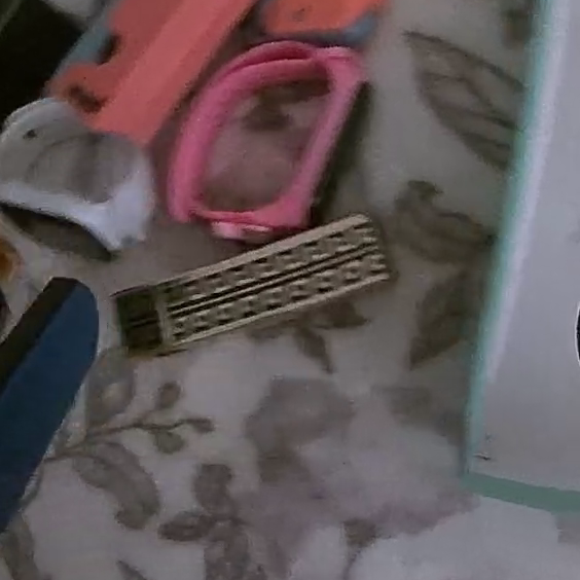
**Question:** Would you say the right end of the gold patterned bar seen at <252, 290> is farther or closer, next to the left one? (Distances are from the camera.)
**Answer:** closer

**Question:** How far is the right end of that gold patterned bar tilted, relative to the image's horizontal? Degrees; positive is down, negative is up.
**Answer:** -19

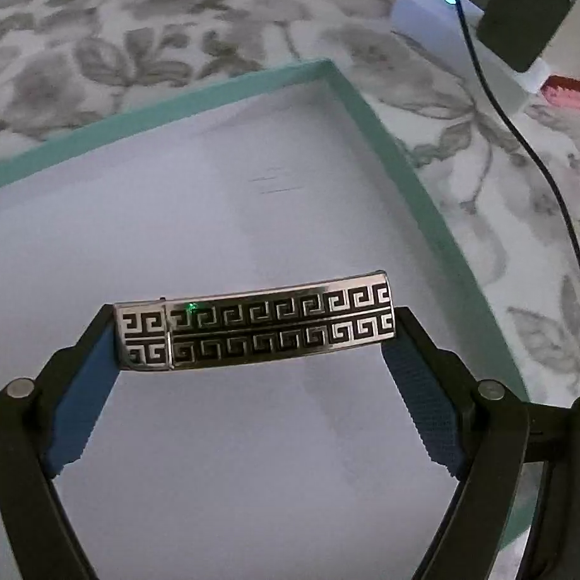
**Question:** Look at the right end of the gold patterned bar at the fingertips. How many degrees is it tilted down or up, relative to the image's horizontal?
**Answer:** 8 degrees up

